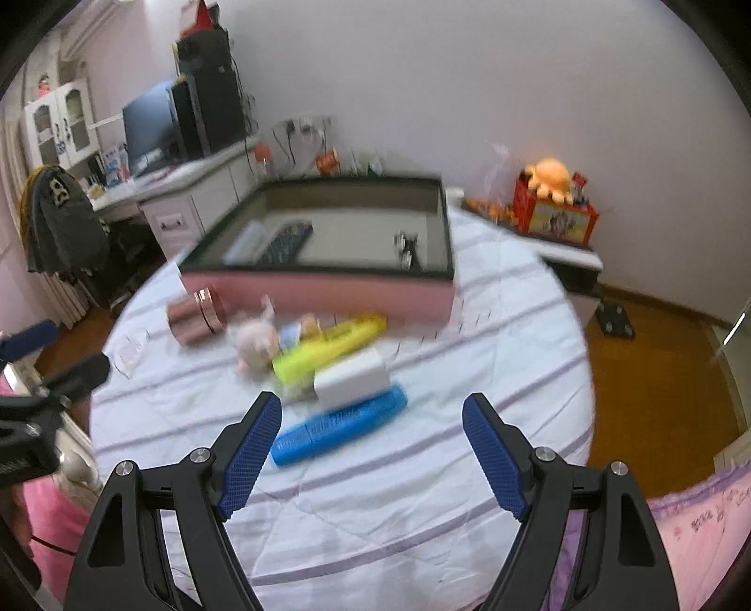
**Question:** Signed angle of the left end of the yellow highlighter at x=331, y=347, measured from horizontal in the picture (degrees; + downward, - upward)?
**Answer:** 29

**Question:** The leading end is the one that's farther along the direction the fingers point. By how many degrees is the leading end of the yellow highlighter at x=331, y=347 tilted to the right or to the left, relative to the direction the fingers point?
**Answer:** to the right by 51°

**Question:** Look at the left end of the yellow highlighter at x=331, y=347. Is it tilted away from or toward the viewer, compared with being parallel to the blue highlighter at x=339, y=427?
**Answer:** toward the viewer

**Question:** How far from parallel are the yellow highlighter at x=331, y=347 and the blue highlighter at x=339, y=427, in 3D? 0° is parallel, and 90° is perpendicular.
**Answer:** 20°

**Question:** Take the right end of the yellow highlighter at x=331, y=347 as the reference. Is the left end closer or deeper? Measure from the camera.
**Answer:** closer

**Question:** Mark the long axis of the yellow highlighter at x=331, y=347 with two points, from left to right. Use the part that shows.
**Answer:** x=277, y=376 and x=384, y=317

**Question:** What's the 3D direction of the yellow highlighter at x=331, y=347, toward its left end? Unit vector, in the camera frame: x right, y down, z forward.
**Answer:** [-0.74, 0.38, -0.56]

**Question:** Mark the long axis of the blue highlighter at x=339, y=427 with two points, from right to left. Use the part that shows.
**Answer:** x=406, y=396 and x=271, y=454

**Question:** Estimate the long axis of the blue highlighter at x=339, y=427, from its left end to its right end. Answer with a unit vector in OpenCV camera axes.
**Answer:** [0.90, -0.36, 0.25]

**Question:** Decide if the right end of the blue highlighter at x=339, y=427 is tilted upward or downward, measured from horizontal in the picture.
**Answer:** upward

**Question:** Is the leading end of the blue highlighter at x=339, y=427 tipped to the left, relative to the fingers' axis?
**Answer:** nope

